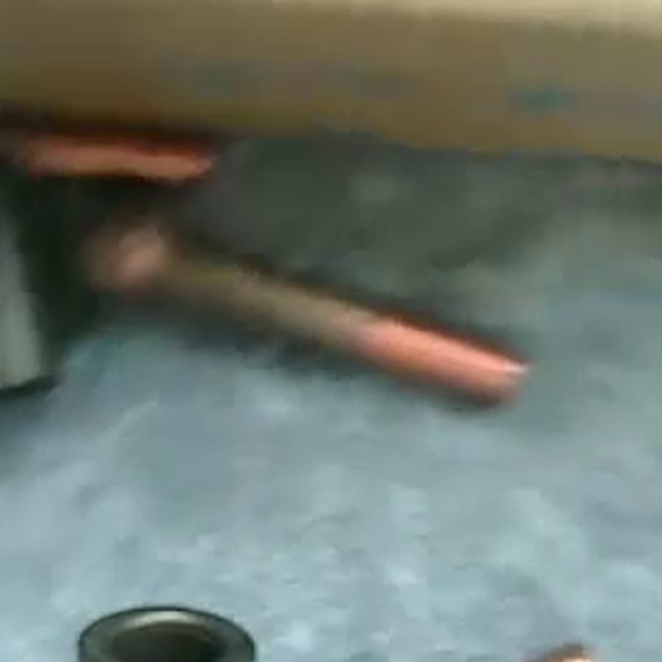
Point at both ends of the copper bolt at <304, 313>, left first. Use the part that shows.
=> <88, 240> and <519, 385>
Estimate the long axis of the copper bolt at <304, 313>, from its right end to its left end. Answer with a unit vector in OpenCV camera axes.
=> [-0.95, -0.32, 0.02]
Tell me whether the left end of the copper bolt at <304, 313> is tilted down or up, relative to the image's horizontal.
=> Up
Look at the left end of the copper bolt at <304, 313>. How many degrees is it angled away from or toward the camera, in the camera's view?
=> 3° away
